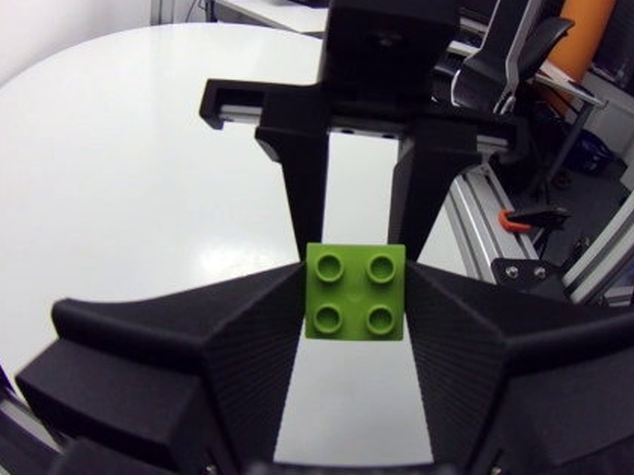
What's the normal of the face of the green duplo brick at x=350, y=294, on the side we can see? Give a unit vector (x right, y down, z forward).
x=-0.09, y=-0.10, z=-0.99
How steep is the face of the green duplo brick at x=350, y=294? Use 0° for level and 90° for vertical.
38°
